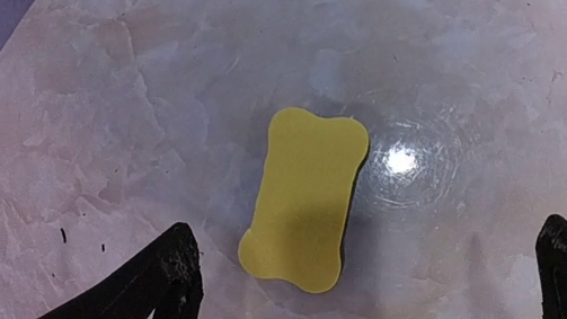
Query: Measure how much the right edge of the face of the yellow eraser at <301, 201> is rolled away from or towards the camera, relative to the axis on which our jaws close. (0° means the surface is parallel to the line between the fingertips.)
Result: 1° towards the camera
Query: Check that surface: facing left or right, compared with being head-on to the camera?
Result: left
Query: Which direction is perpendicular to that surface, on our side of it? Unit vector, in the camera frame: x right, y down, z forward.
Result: [-0.22, -0.13, -0.97]
